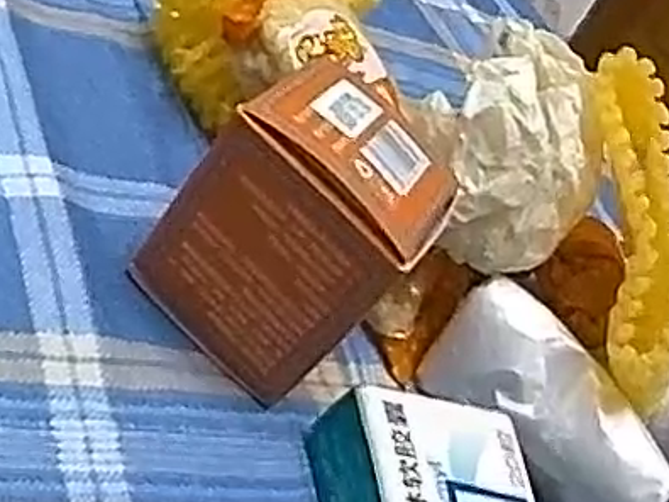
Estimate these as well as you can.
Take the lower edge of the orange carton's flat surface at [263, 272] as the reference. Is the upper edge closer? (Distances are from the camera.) yes
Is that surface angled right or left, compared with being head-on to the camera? left
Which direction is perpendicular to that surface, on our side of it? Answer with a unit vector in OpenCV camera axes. (-0.35, 0.37, -0.86)
